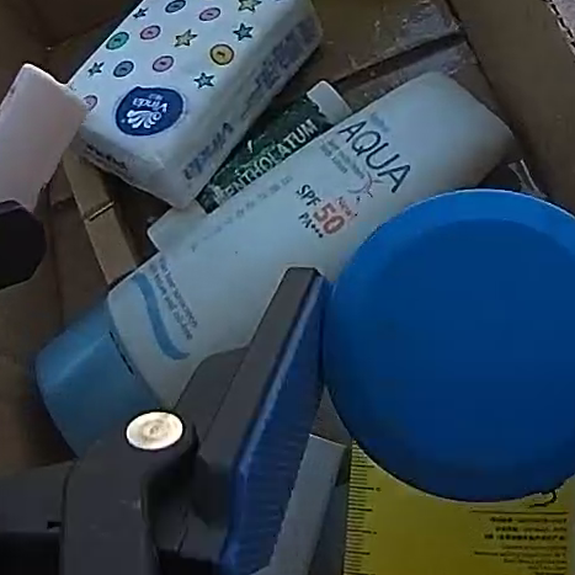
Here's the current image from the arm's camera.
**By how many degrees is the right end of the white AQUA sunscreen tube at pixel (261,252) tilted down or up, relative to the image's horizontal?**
Up by 37°.

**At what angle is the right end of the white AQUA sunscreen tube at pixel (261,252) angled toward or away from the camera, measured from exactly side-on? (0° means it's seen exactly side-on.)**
Toward by 1°.

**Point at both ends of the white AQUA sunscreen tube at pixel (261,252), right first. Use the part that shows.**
(477,86) and (48,415)

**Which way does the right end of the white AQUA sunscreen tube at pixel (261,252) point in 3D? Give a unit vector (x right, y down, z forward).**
[0.79, -0.61, -0.02]

